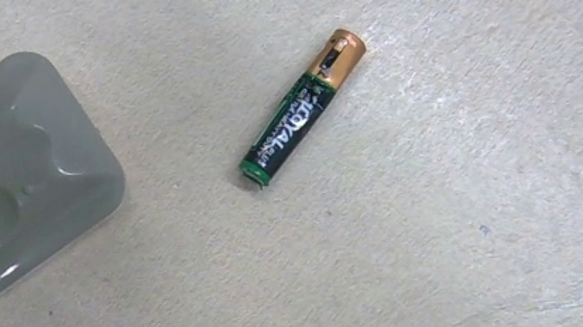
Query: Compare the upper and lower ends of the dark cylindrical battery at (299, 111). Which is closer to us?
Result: Lower
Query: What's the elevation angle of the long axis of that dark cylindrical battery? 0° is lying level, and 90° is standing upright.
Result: 1°
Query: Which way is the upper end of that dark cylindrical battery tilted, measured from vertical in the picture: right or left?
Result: Right
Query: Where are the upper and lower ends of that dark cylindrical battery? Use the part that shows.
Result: (354, 35) and (250, 178)
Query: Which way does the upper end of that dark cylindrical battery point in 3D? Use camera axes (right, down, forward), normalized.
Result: (0.57, -0.79, 0.21)
